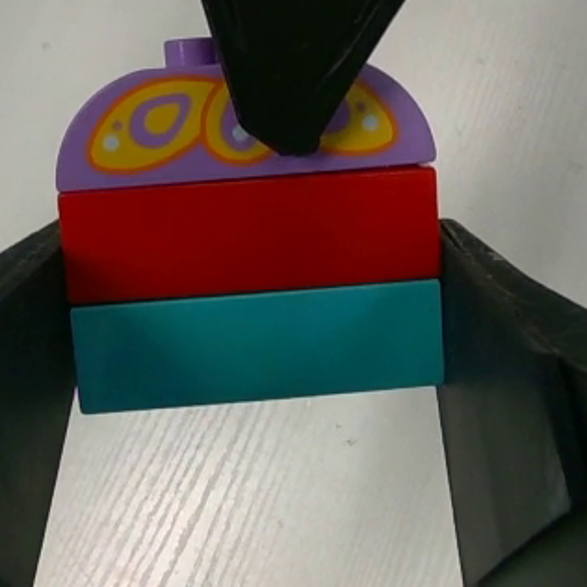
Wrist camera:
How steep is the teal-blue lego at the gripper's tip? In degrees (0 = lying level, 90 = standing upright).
8 degrees
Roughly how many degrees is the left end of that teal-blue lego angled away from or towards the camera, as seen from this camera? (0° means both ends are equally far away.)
3 degrees away
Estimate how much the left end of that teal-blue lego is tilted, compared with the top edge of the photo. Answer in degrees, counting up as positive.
-6
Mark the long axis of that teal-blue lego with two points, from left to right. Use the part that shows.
(72, 370) and (446, 331)
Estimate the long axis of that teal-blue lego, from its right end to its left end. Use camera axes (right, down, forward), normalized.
[-0.99, 0.10, 0.00]
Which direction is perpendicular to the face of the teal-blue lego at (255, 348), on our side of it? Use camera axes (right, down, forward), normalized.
[0.03, 0.33, -0.94]
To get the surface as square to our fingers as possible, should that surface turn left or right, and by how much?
turn it 2 degrees left
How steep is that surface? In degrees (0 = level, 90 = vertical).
33 degrees
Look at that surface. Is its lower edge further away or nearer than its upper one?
further away
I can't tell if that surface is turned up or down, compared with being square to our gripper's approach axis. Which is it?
up
